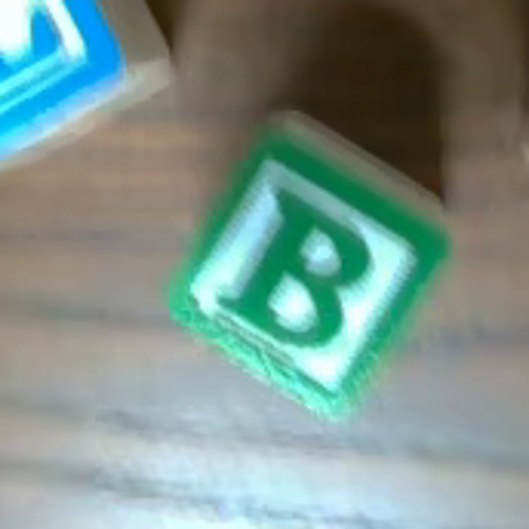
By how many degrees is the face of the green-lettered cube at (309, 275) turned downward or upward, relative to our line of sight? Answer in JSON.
{"direction": "down", "degrees": 13}
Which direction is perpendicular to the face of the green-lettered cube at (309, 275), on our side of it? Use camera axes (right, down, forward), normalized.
(-0.11, 0.21, -0.97)
